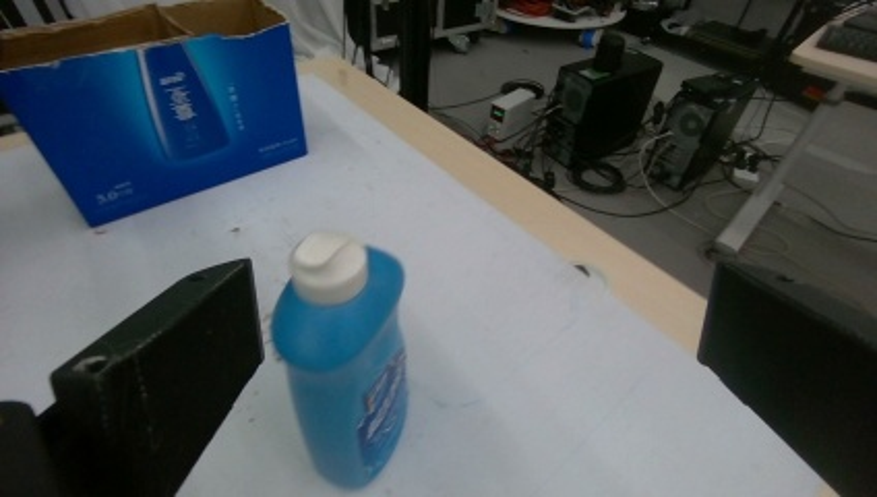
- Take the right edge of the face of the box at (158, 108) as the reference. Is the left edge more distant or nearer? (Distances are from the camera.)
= Nearer
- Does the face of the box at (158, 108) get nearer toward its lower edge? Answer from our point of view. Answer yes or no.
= No
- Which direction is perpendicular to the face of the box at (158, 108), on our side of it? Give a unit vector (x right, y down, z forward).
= (0.60, 0.60, -0.53)
